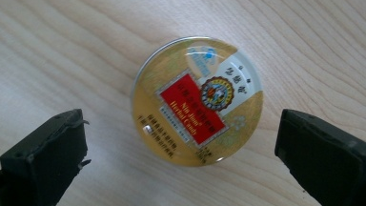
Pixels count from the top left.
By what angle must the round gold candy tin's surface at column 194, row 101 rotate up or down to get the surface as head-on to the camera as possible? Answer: Turn it 16° up
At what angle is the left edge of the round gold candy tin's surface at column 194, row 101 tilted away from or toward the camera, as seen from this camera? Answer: 13° toward
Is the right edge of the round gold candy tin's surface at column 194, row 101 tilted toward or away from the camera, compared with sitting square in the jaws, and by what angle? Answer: 4° away
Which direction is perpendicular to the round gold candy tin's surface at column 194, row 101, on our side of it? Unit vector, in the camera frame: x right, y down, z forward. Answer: (0.17, 0.27, -0.95)
